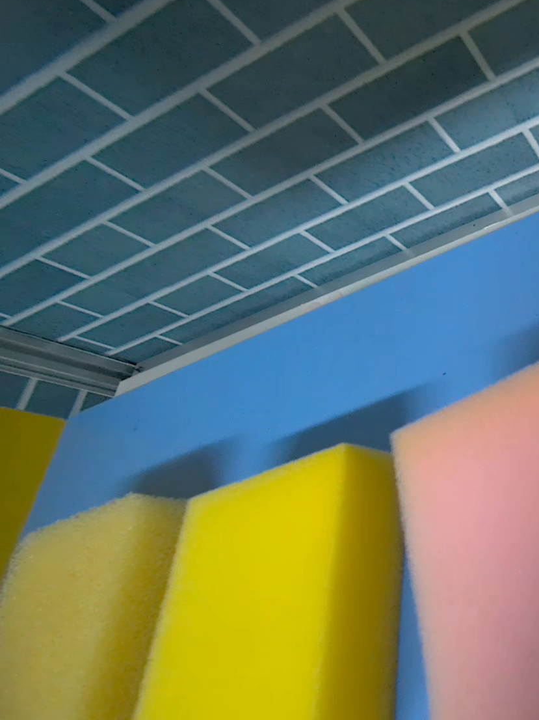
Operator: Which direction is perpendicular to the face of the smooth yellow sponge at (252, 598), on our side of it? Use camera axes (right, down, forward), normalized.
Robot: x=-0.81, y=-0.36, z=-0.47
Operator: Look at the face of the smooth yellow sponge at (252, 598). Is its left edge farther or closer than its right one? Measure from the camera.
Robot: farther
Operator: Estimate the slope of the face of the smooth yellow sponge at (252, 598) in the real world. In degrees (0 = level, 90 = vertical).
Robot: 1 degree
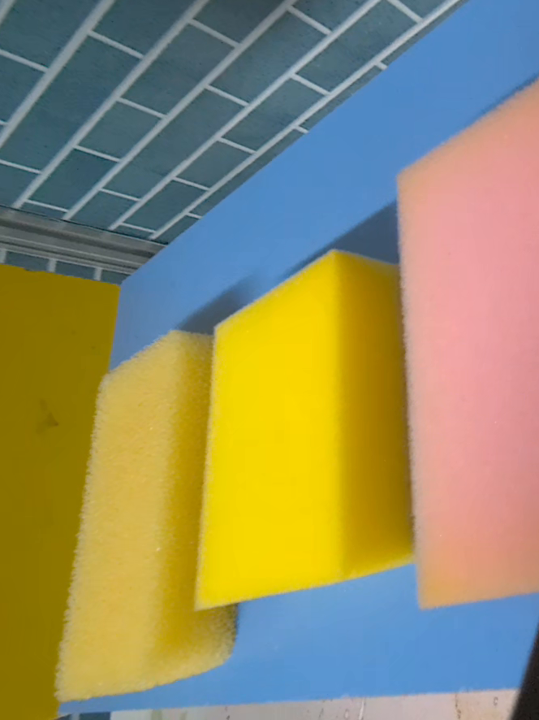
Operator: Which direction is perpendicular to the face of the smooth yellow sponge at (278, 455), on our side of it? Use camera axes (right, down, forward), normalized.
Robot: x=-0.87, y=-0.12, z=-0.47
